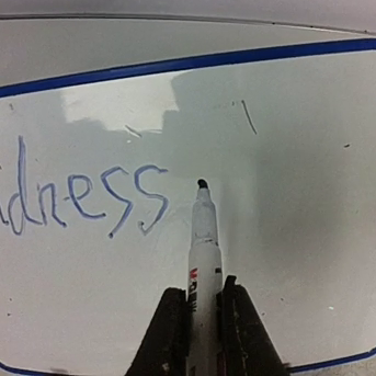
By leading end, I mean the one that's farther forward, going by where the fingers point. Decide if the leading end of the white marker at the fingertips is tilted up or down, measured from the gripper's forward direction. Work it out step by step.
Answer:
Ends: upper (206, 180); lower (203, 375)
Axis, lower to upper (right, down, forward): x=0.05, y=-0.47, z=0.88
Fingers: x=0.03, y=-0.61, z=0.79
Result: Down.
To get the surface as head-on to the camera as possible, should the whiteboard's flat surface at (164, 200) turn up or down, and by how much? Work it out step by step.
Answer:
Normal (right, down, forward): x=-0.05, y=0.35, z=-0.93
Result: Turn it up by 23 degrees.
